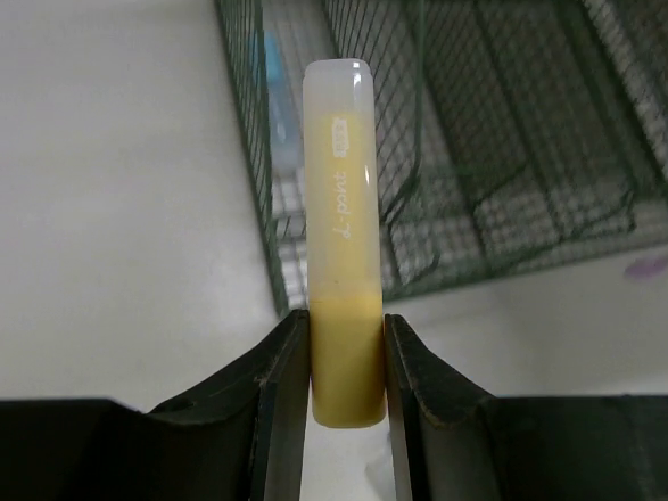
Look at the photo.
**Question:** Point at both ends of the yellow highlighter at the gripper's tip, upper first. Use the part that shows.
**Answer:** (339, 59) and (350, 427)

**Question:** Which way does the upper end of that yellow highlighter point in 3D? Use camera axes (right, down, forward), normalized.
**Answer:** [-0.03, -0.99, 0.15]

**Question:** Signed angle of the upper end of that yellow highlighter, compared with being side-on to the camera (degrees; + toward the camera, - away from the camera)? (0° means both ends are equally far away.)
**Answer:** -10

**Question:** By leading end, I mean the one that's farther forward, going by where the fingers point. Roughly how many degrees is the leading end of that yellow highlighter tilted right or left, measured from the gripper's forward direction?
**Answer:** 2° left

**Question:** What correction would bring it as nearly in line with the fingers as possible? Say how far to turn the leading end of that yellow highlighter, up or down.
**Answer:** turn it 34° down

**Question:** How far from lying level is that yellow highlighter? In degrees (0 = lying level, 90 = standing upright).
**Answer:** 11°

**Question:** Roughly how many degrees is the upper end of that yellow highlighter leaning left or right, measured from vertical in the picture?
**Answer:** 2° left

